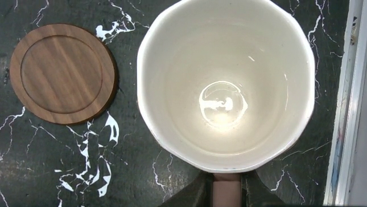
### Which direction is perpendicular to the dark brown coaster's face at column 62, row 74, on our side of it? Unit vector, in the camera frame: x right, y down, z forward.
[-0.15, -0.08, -0.99]

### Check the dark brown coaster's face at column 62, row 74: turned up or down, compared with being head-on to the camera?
up

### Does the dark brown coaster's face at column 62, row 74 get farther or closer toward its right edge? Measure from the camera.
closer

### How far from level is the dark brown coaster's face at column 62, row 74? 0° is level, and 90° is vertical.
0°

